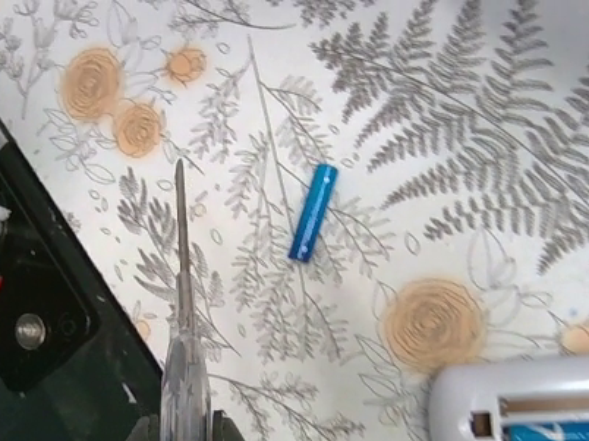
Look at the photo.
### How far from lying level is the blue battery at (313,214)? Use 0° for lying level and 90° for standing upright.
2 degrees

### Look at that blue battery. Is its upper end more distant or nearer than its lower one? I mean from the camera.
more distant

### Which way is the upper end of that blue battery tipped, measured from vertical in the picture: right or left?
right

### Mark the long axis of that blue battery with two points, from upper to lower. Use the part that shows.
(328,165) and (298,260)

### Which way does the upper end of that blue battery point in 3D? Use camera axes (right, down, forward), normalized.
[0.28, -0.94, 0.18]

